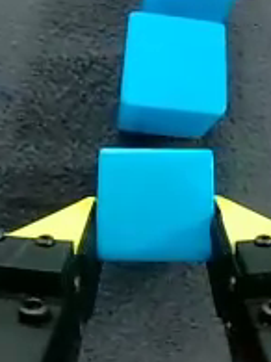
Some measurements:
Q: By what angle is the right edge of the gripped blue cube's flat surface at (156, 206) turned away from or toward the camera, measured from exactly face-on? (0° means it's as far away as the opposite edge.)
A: Away by 5 degrees.
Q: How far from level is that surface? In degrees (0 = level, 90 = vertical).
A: 7 degrees.
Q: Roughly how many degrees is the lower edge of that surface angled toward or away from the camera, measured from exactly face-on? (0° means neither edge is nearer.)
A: Away by 4 degrees.
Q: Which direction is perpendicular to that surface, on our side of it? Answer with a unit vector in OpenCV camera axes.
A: x=0.03, y=0.00, z=-1.00
